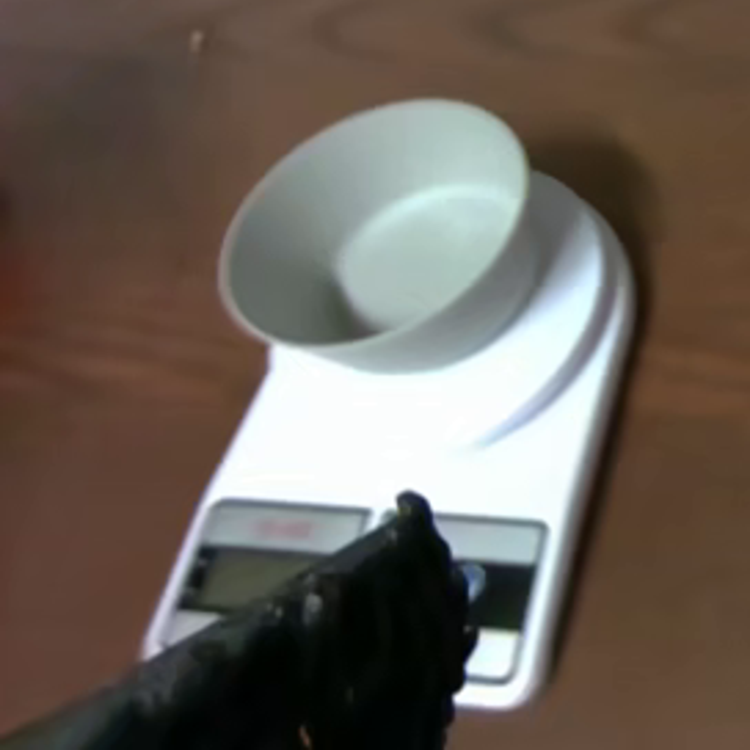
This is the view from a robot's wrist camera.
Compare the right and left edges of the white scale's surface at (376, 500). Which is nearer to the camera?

right

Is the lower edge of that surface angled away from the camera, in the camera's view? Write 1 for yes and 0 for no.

0

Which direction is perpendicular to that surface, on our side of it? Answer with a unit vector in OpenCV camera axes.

x=-0.53, y=-0.36, z=-0.77

